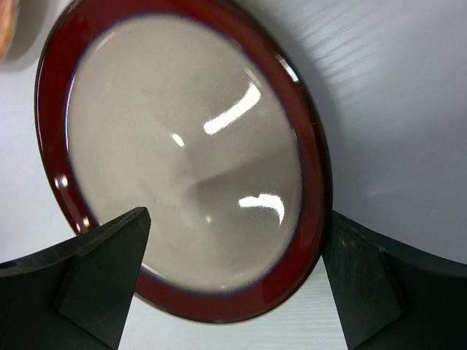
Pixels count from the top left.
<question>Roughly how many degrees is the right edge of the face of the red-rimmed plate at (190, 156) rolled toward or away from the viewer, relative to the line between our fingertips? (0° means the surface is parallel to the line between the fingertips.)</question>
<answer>Toward by 25 deg.</answer>
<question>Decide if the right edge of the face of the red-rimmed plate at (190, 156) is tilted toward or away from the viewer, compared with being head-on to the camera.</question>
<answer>Toward.</answer>
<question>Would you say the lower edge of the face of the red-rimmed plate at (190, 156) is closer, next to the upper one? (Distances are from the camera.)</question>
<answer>No.</answer>
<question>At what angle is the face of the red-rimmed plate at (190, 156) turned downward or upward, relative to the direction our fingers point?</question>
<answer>Up by 29 deg.</answer>
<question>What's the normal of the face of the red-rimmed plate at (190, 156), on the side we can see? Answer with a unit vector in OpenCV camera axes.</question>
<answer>[-0.43, 0.31, -0.85]</answer>
